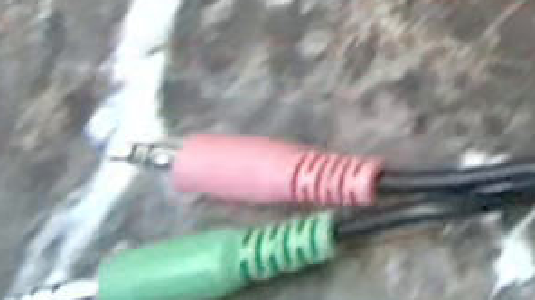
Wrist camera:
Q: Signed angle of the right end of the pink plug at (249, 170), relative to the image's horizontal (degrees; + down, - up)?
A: 8
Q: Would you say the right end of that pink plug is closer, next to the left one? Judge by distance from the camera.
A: Yes
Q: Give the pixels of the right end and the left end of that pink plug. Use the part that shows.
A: (377, 187) and (112, 151)
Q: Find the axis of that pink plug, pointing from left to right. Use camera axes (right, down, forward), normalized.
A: x=0.82, y=0.19, z=-0.55
